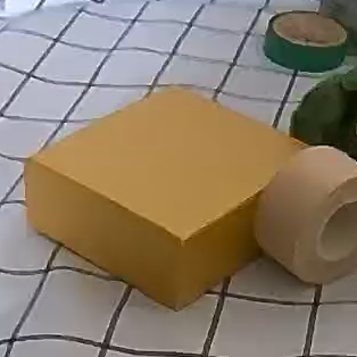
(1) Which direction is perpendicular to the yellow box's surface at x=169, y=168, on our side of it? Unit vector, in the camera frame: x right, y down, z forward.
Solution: [0.04, -0.83, -0.56]
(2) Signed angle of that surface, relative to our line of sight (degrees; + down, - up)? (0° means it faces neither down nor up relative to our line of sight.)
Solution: -56
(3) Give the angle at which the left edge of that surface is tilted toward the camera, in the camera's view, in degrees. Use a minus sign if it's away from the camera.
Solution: 3
